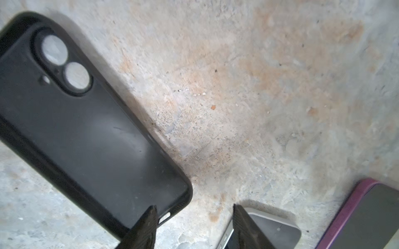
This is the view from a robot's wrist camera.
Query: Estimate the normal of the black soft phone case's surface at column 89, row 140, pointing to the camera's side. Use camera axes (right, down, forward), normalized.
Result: (0.16, 0.17, -0.97)
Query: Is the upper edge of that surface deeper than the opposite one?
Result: No
